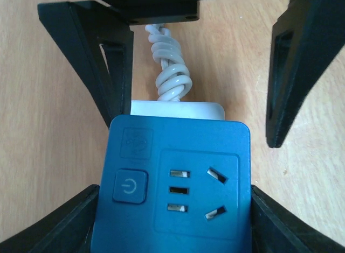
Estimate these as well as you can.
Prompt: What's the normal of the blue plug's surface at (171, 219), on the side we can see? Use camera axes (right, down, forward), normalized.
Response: [-0.06, -0.27, -0.96]

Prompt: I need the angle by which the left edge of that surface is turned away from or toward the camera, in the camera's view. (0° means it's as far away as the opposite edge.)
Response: Away by 4 degrees.

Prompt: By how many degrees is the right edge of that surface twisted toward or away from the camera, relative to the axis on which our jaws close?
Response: Toward by 4 degrees.

